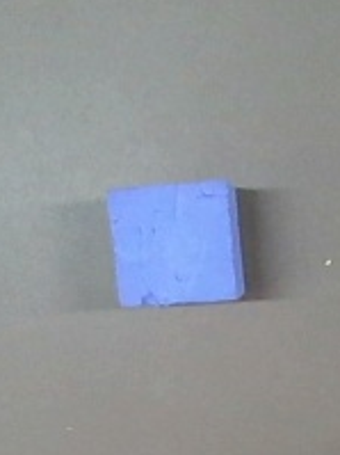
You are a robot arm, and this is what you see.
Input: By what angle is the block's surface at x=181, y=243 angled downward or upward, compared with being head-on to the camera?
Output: downward by 1 degree
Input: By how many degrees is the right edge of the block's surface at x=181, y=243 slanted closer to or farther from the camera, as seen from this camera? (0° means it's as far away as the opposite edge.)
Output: closer to the camera by 8 degrees
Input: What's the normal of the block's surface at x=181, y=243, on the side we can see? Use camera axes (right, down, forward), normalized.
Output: [-0.15, 0.00, -0.99]
